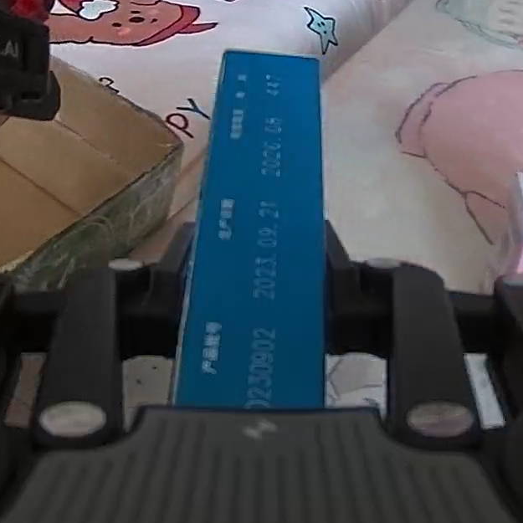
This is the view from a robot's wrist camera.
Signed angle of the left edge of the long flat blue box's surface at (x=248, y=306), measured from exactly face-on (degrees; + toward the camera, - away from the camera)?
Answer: 2
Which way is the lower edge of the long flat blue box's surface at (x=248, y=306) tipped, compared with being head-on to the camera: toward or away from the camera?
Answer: Toward
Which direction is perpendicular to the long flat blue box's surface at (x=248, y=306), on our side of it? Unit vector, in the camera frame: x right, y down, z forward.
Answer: [0.04, -0.60, -0.80]
